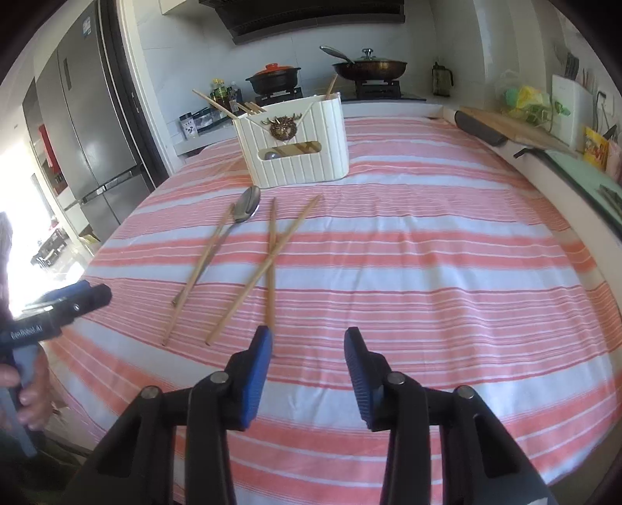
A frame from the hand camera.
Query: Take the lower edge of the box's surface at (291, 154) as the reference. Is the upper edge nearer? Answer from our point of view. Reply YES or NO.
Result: YES
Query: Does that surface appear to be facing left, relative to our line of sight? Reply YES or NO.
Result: YES
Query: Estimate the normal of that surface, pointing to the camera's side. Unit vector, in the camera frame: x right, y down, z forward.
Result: (-0.14, 0.68, -0.72)
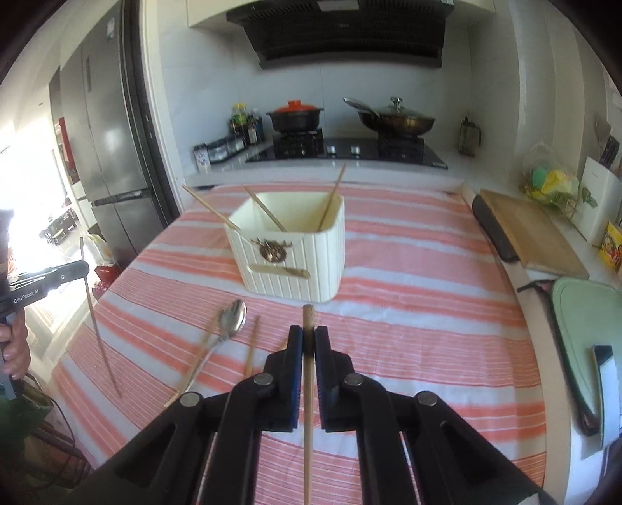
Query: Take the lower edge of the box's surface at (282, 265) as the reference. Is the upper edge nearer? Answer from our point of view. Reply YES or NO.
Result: YES
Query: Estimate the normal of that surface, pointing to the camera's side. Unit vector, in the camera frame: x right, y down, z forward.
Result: (-0.25, 0.60, -0.76)
